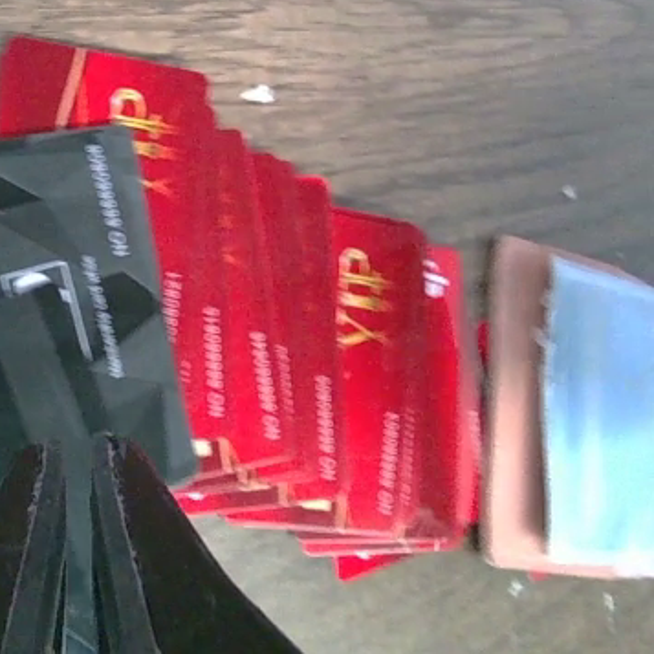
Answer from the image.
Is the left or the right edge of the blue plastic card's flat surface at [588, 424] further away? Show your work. Normal (right, down, forward): x=0.67, y=-0.02, z=-0.74
Result: Right.
